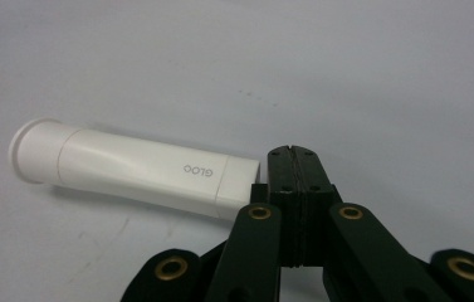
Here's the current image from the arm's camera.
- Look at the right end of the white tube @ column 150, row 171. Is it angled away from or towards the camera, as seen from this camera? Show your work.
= Ends: right column 254, row 192; left column 9, row 145
Axis, left to right (right, down, forward): (0.97, 0.18, -0.17)
Result: towards the camera
